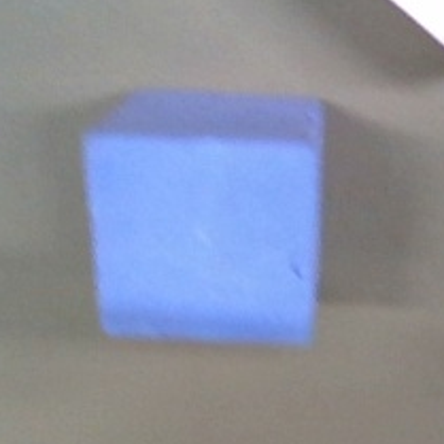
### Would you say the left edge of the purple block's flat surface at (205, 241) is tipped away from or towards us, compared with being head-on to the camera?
away

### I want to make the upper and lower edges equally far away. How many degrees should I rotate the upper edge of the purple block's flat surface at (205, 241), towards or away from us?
turn it 22° away from us

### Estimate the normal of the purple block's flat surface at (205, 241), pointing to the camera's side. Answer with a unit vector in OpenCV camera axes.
x=-0.13, y=0.35, z=-0.93

